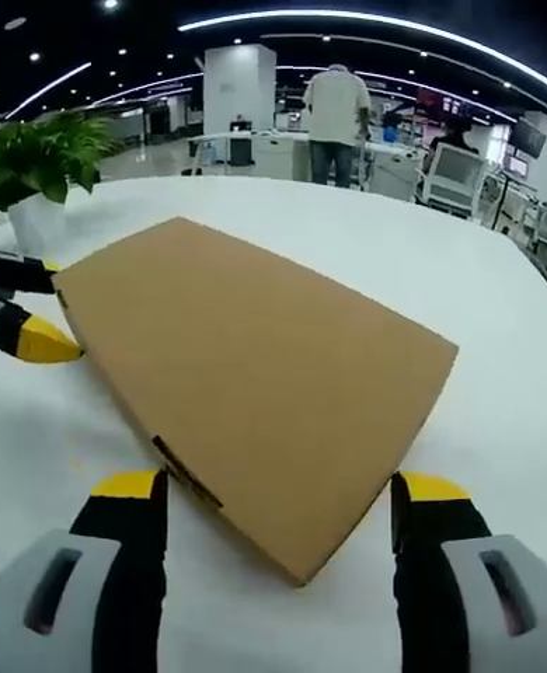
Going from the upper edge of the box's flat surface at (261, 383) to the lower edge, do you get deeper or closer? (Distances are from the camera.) closer
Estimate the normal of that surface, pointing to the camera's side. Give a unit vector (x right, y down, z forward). x=0.00, y=-0.72, z=-0.70
